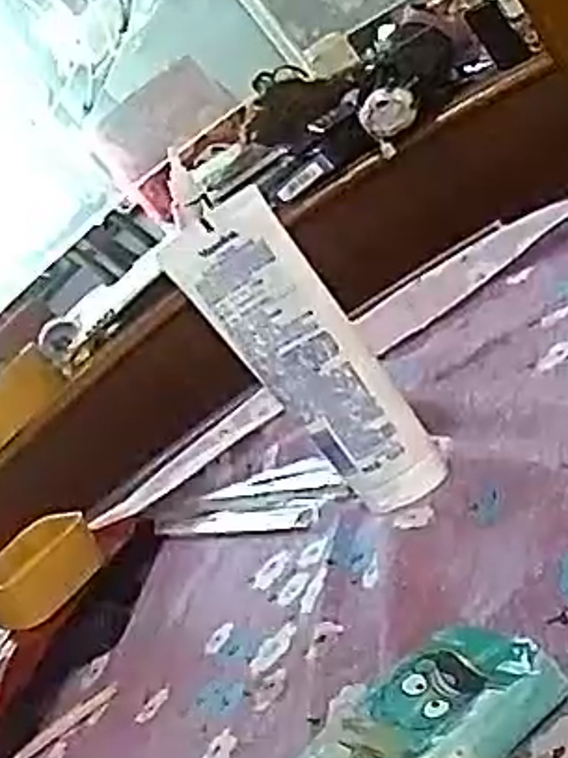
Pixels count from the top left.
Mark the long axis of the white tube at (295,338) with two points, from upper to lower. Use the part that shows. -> (168,176) and (424,505)
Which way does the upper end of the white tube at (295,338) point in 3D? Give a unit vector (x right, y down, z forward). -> (-0.62, -0.78, -0.10)
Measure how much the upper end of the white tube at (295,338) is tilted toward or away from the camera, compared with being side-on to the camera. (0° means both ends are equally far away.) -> 5° toward
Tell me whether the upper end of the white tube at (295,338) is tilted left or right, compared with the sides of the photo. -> left
